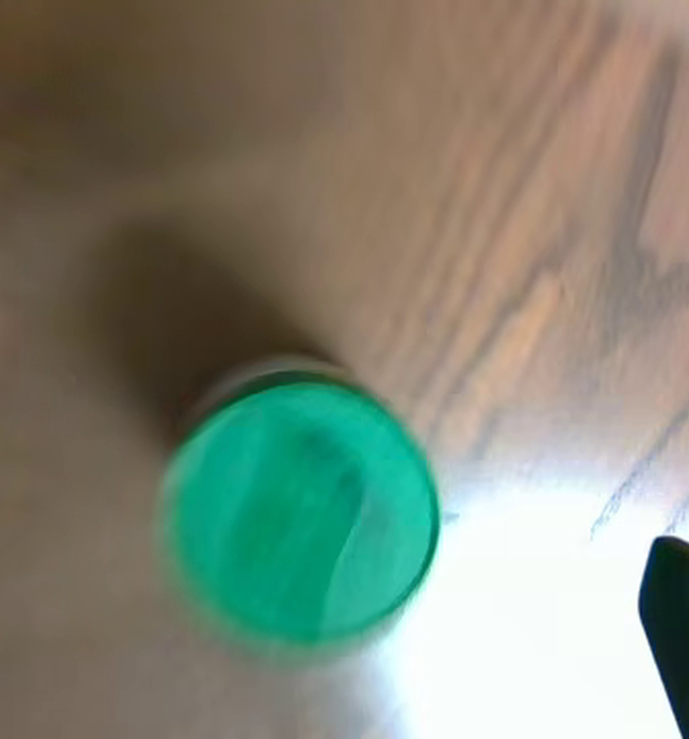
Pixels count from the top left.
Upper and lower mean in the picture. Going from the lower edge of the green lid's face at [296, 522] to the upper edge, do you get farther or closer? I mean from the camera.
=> closer
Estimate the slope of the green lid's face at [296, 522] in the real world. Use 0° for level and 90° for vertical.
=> 3°
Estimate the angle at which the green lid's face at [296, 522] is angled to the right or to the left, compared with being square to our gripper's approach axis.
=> 1° to the right
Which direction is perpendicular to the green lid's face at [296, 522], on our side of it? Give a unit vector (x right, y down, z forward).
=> x=0.08, y=0.09, z=-0.99
